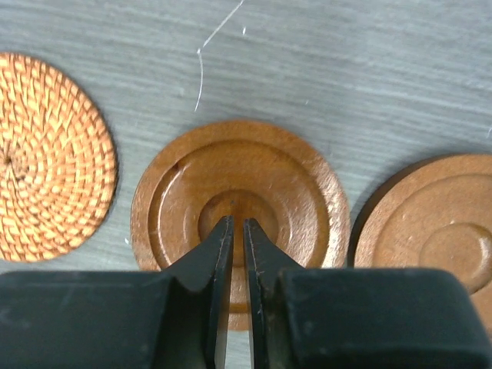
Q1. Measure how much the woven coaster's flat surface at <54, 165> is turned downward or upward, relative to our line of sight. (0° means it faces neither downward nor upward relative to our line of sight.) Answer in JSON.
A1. {"direction": "down", "degrees": 7}

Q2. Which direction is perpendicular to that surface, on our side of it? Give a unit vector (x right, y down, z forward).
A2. [-0.03, 0.16, -0.99]

